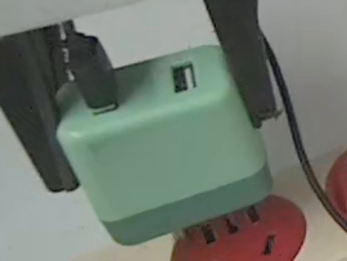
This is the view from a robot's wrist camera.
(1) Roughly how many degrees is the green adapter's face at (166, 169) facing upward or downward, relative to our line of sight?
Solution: 41 deg downward
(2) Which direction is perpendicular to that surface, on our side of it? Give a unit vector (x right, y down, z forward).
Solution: (-0.02, 0.63, -0.78)
